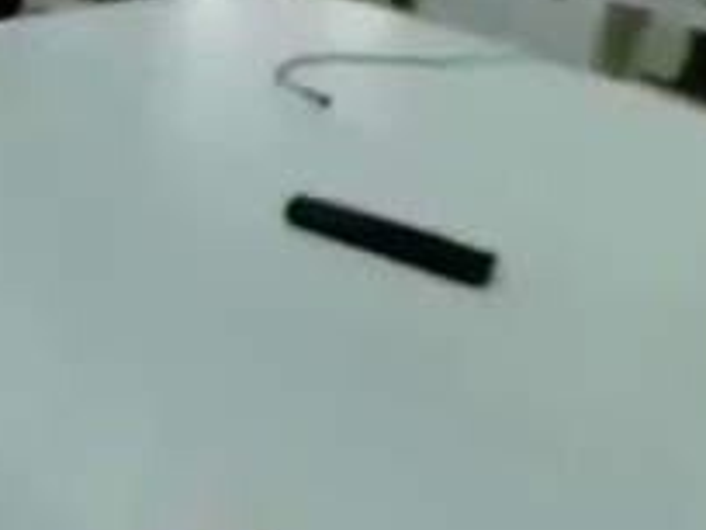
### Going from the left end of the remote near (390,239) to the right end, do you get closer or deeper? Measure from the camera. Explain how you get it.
Ends: right (495,273); left (285,204)
Axis, left to right (right, down, forward): x=0.90, y=0.30, z=-0.30
Result: Closer.

